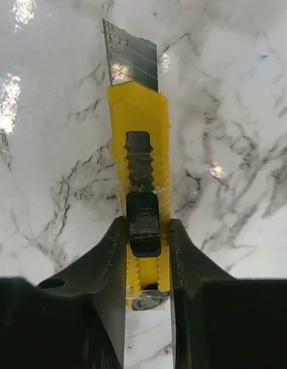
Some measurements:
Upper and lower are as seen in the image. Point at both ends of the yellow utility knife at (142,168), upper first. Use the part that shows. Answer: (131,19) and (152,308)
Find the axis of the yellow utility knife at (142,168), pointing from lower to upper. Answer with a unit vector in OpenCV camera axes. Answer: [-0.06, -0.88, -0.48]
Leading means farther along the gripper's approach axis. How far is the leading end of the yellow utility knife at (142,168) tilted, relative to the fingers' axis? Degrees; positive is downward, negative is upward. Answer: -69
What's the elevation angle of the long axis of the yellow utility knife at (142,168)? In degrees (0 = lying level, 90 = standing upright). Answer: 1 degree
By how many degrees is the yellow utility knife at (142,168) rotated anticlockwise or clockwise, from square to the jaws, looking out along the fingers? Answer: anticlockwise by 1 degree
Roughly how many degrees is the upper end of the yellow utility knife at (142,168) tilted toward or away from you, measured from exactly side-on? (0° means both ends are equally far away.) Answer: toward me by 32 degrees
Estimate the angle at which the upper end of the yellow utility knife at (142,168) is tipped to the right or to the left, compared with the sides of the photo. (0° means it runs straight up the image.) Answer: to the left by 4 degrees
